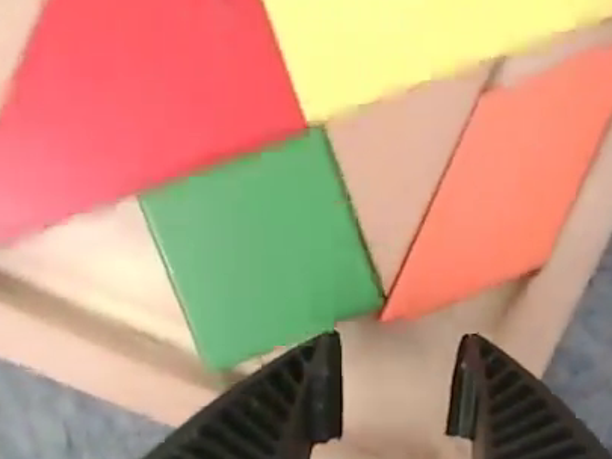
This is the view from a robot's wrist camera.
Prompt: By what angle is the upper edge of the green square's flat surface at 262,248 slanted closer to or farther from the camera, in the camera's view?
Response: Closer by 6°.

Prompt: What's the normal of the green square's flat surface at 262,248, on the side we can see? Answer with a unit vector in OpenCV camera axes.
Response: x=-0.01, y=0.08, z=-1.00

